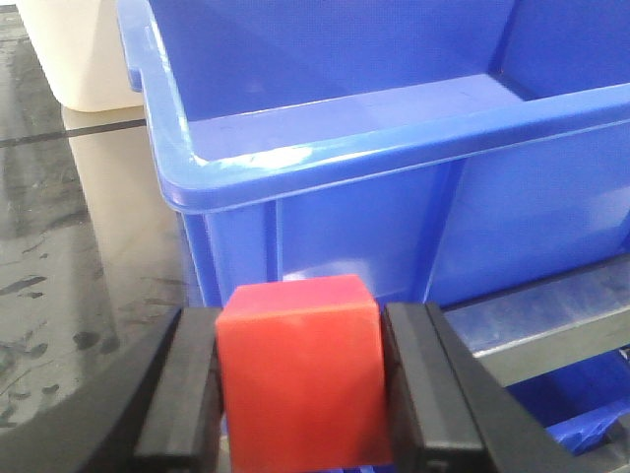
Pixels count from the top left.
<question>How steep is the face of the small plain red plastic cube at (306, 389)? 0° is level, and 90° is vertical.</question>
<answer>52°</answer>
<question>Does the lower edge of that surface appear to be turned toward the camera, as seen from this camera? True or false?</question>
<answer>false</answer>
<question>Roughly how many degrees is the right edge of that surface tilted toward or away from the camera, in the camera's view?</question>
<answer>away by 5°</answer>
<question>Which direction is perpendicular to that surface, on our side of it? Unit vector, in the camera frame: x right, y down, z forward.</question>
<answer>x=0.09, y=0.10, z=-0.99</answer>
